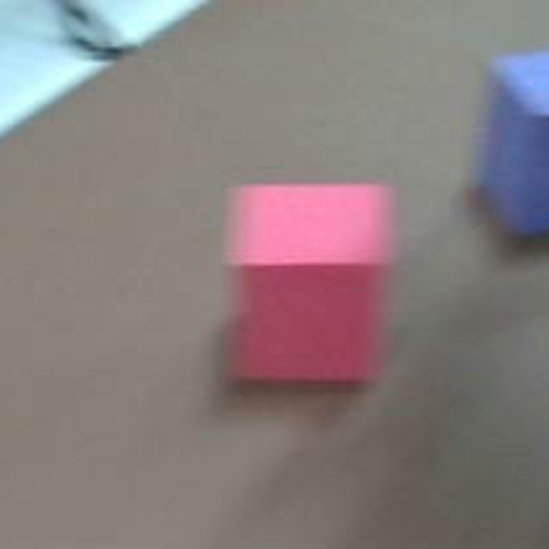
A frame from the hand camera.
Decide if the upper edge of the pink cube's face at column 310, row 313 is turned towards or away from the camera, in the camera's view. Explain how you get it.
Normal (right, down, forward): [-0.05, 0.56, -0.83]
Result: Towards
